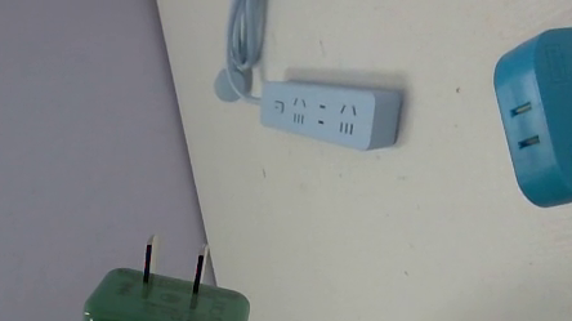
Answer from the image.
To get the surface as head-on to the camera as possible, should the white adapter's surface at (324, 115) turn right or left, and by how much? Turn it right by 54°
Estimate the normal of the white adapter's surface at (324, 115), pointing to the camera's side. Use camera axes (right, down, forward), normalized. (-0.85, 0.06, -0.53)
